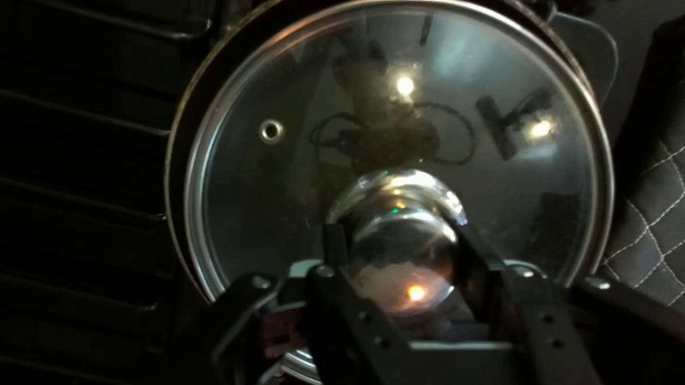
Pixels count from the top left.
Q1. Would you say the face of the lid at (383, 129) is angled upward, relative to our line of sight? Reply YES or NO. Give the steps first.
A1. Normal (right, down, forward): [0.03, 0.34, -0.94]
Result: NO

